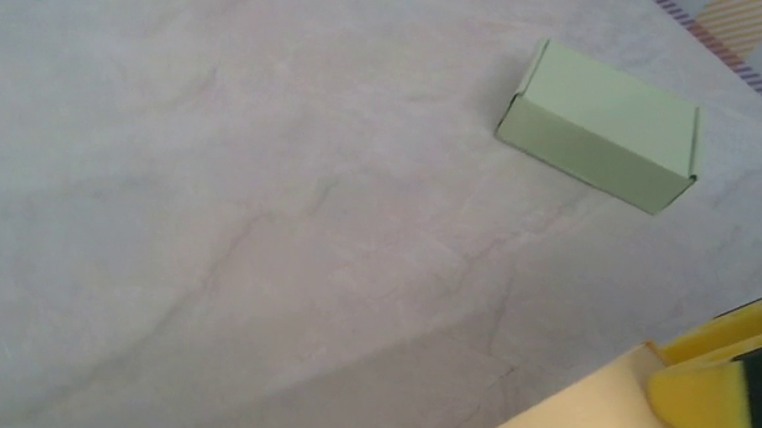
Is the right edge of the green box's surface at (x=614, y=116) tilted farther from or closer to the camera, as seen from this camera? Farther
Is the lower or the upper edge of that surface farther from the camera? Upper
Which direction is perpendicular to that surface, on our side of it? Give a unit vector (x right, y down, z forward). x=0.22, y=-0.63, z=-0.75
